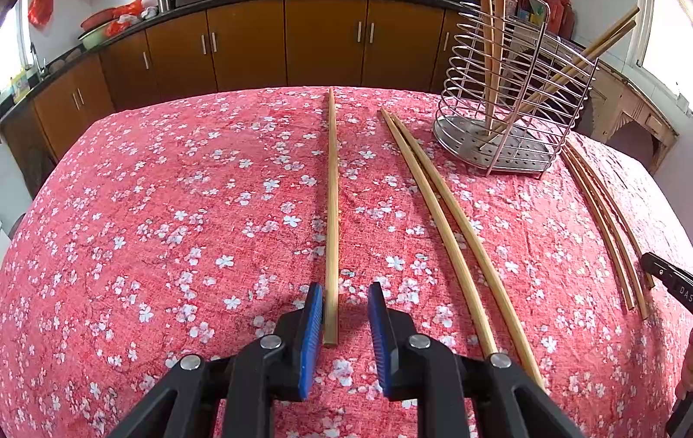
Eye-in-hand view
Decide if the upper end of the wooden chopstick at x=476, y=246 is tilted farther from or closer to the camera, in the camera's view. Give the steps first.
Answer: Ends: upper x=391, y=113; lower x=537, y=389
Axis, lower to upper (right, down, forward): (-0.21, -0.75, 0.62)
Result: Farther from the camera.
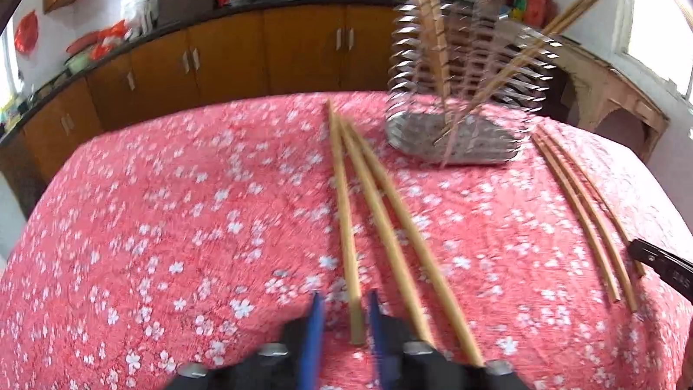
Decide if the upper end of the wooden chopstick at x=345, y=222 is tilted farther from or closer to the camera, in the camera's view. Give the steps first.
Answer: Ends: upper x=331, y=100; lower x=359, y=344
Axis, lower to upper (right, down, forward): (-0.09, -0.67, 0.73)
Result: Farther from the camera.
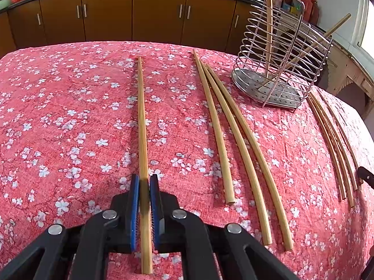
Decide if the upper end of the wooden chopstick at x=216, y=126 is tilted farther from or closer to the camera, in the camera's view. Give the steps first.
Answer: Ends: upper x=193, y=50; lower x=230, y=204
Axis, lower to upper (right, down, forward): (-0.06, -0.78, 0.62)
Result: Farther from the camera.
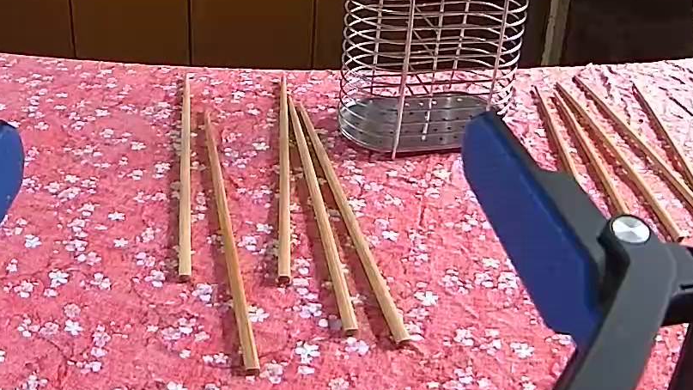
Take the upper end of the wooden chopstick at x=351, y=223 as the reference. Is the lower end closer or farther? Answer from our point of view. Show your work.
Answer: Ends: lower x=404, y=344; upper x=297, y=100
Axis, upper to lower (right, down, forward): (0.28, 0.61, -0.74)
Result: Closer.
